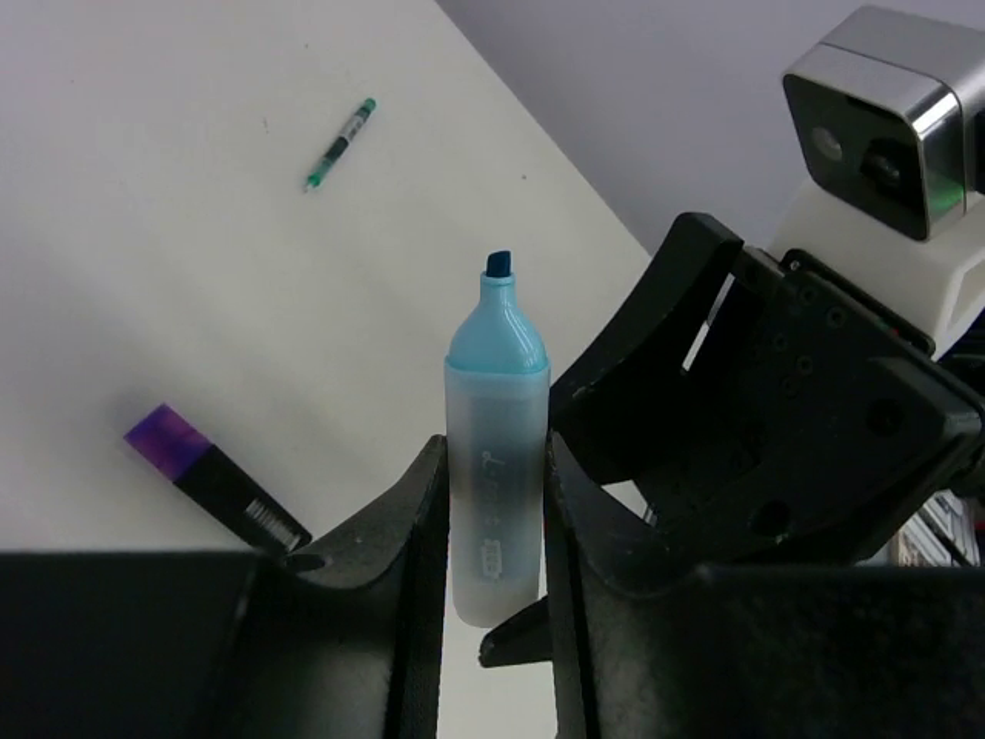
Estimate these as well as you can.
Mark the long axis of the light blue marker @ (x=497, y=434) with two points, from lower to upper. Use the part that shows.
(x=494, y=627) and (x=499, y=251)
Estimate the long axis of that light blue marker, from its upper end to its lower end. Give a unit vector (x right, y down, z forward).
[-0.01, 0.92, 0.38]
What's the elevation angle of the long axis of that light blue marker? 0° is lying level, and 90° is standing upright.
39 deg.
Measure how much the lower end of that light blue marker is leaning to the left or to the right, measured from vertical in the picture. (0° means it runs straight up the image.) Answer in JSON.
{"direction": "left", "degrees": 1}
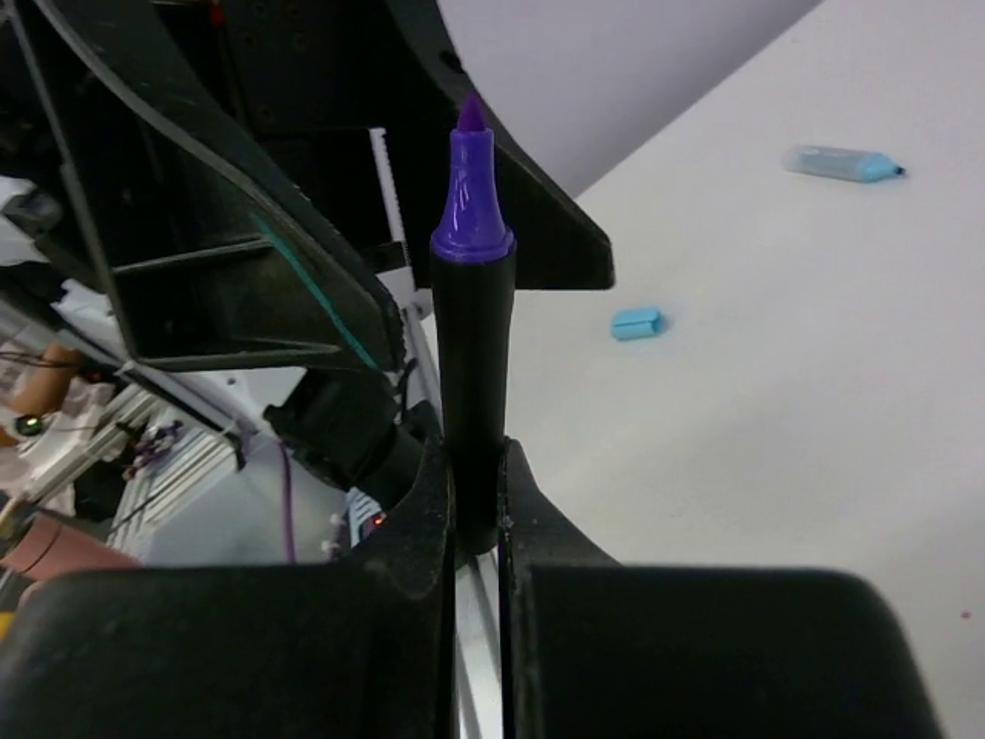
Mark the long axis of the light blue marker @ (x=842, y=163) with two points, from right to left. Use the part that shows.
(x=906, y=172) and (x=784, y=155)
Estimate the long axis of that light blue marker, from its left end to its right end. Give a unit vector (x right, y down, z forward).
[0.35, 0.40, -0.85]
